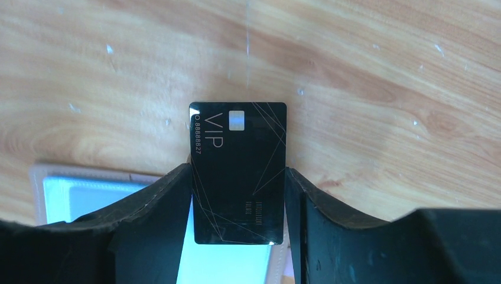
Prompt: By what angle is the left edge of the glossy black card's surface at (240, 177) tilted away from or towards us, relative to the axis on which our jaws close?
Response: 2° towards

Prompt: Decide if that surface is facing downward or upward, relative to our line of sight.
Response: down

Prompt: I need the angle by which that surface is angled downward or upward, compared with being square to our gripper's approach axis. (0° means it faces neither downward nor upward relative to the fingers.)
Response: 41° up

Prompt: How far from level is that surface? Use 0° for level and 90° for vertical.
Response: 8°

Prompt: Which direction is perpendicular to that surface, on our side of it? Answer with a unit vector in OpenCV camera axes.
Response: x=0.03, y=0.16, z=-0.99

